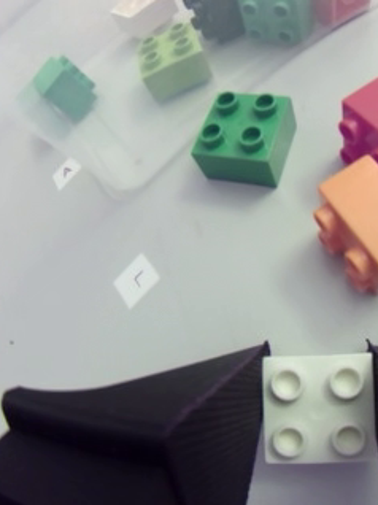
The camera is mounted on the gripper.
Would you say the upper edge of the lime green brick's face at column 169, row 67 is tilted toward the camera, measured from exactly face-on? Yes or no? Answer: Yes
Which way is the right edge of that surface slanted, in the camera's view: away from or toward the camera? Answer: Away
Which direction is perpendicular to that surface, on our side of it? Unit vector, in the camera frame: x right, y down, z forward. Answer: [0.61, 0.70, -0.37]
